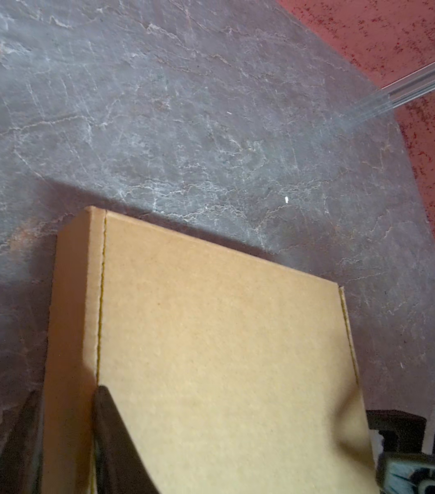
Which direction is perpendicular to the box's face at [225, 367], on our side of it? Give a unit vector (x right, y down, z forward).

x=0.79, y=-0.25, z=-0.55

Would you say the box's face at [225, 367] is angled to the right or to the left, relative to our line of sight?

right

